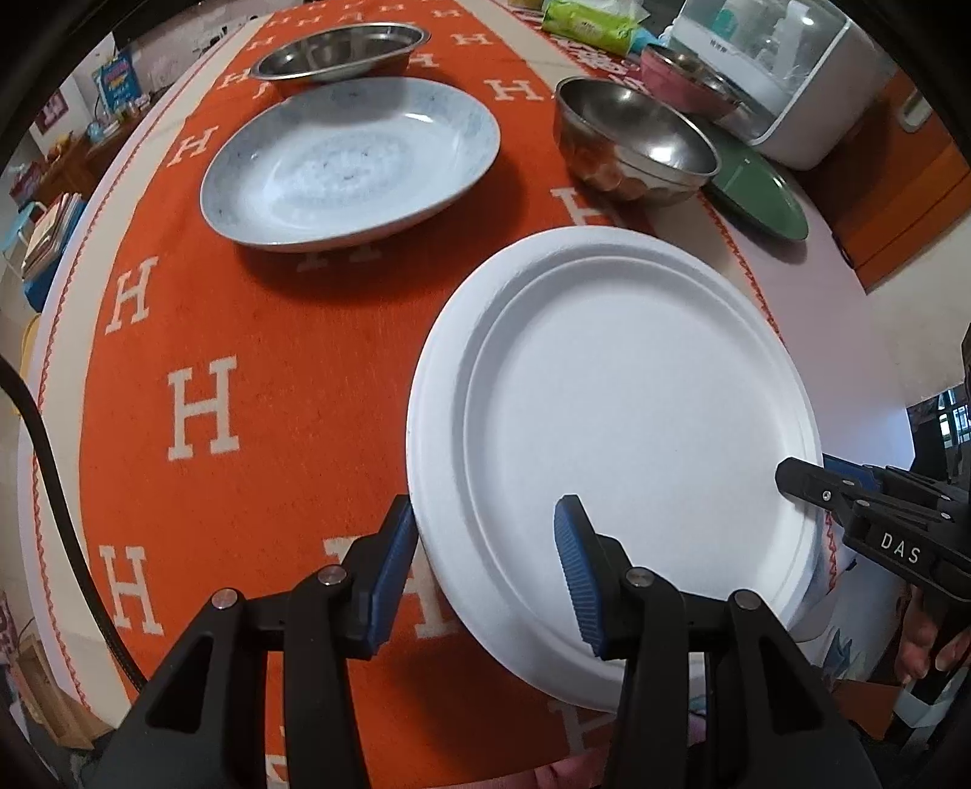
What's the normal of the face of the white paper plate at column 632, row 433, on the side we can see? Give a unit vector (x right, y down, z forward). [0.14, -0.32, -0.94]
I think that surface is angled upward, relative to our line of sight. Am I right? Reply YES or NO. YES
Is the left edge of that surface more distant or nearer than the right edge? Nearer.
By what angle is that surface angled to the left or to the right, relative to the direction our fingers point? 8 degrees to the right.
